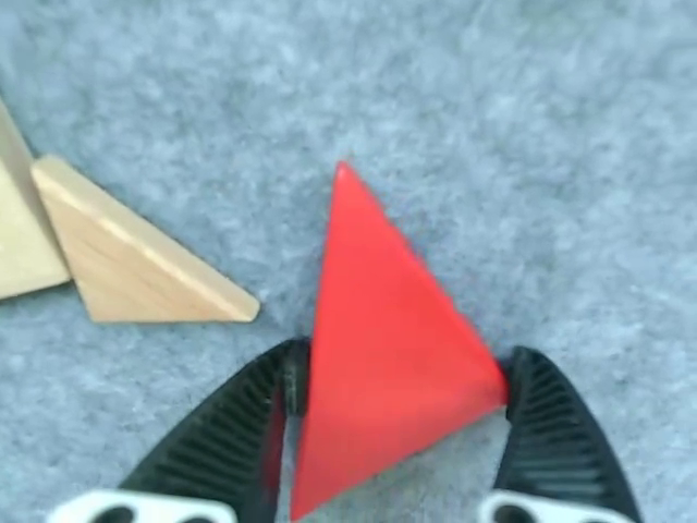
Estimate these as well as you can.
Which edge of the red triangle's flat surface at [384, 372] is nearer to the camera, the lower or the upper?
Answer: the upper edge
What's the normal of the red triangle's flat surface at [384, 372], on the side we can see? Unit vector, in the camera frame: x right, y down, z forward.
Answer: x=-0.03, y=0.35, z=-0.94
